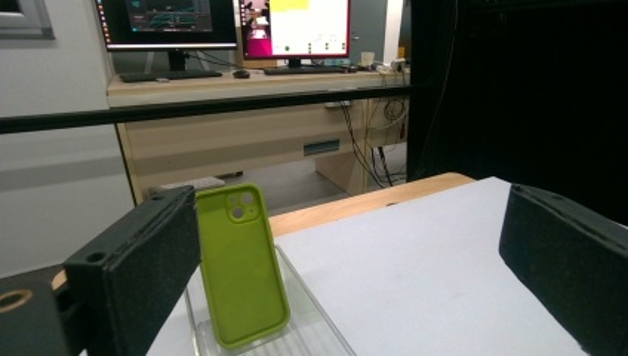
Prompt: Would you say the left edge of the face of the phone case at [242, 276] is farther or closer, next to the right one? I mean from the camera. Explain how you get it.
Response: Normal (right, down, forward): [0.34, -0.18, -0.92]
Result: closer

